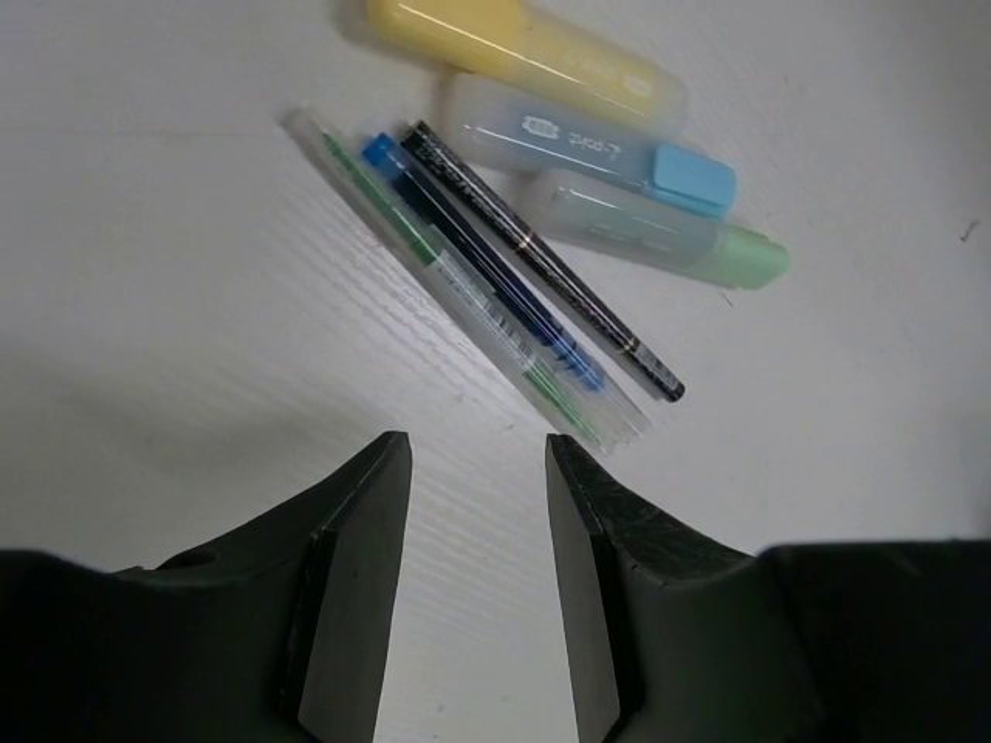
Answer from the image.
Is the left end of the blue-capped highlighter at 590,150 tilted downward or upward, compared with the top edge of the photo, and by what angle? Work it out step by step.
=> Ends: left 444,109; right 737,192
Result: 16 deg up
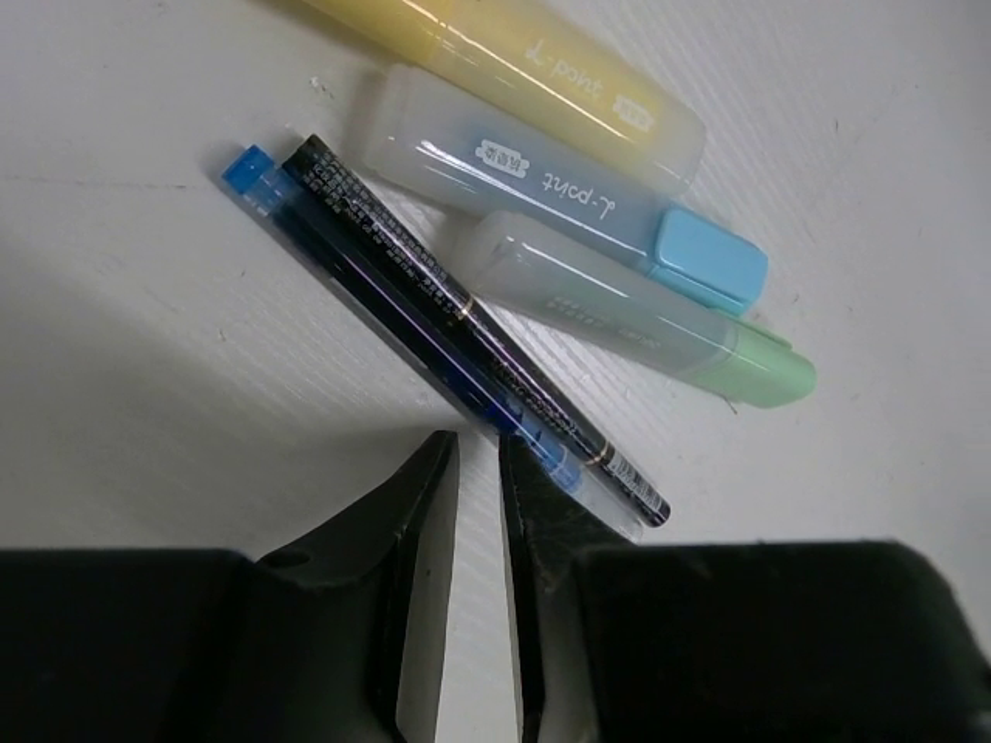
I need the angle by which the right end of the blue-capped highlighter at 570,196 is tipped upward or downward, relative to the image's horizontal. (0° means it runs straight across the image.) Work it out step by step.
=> Ends: right 763,289; left 373,104
Result: 25 deg down
